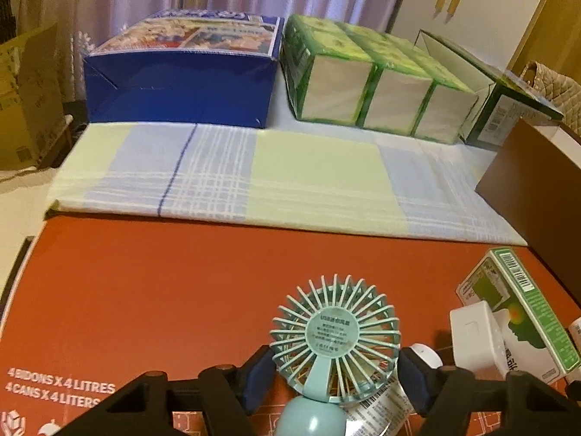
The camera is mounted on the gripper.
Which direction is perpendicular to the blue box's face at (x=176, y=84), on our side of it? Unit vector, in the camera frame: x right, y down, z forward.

(0.05, 0.70, -0.71)

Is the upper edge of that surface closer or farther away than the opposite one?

closer

